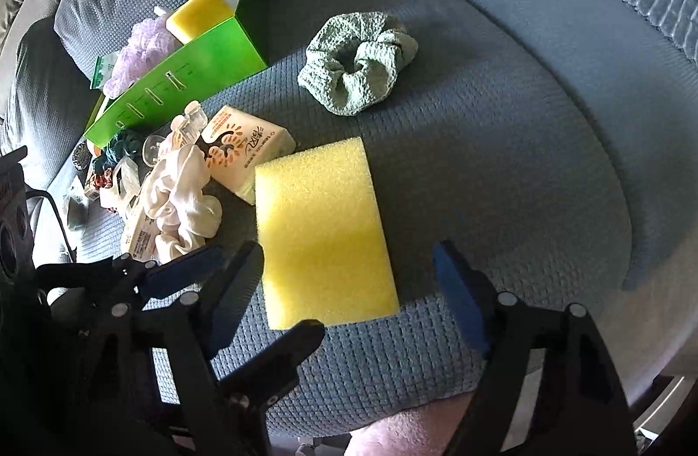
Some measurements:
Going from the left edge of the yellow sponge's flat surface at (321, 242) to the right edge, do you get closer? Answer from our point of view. yes
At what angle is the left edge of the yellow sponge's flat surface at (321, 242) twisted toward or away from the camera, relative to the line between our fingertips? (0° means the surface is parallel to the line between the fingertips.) away from the camera by 12°
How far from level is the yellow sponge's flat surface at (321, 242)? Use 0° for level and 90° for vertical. 6°
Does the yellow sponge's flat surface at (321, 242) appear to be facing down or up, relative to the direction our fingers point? up
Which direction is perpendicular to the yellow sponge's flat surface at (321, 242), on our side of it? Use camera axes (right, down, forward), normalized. x=-0.20, y=-0.18, z=-0.96
